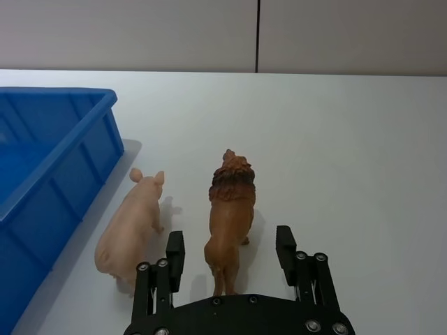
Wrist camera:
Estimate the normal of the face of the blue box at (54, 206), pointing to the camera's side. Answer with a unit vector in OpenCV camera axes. [0.99, 0.11, -0.06]
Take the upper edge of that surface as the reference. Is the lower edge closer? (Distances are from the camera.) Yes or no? No.
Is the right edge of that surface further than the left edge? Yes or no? Yes.
